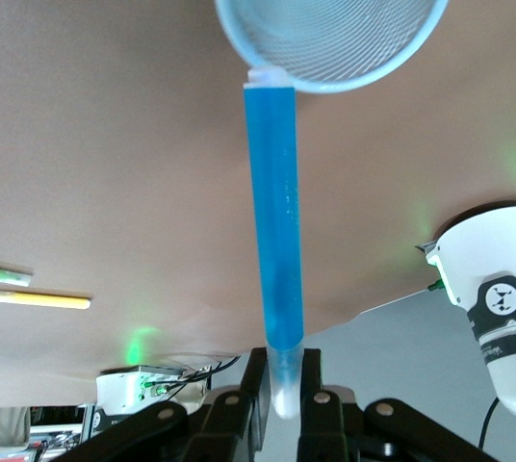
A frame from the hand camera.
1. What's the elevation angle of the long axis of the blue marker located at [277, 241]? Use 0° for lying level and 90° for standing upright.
34 degrees
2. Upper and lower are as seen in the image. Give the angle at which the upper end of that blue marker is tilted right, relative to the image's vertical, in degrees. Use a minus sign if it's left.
-4
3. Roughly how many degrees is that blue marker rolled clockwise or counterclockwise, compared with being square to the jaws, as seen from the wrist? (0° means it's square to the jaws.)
1 degree counterclockwise
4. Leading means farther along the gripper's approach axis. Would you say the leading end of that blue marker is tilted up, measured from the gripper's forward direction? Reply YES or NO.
NO
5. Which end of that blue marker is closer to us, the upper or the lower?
upper
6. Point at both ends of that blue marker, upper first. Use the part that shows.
[266, 67] and [289, 418]
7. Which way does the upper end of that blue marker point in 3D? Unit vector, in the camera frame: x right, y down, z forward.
(-0.08, -0.90, -0.43)
